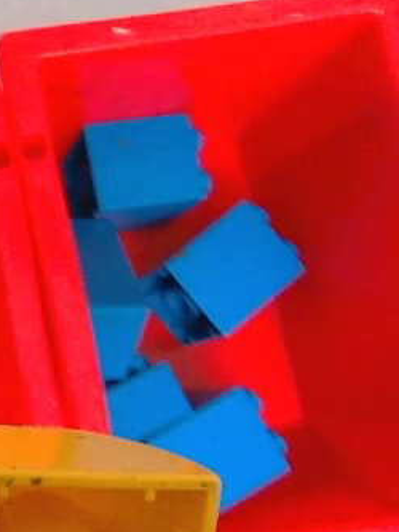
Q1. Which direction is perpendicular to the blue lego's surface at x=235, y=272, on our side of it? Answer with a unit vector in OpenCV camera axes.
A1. x=0.38, y=-0.23, z=-0.89

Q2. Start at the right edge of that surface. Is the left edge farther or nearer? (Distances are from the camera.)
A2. Nearer

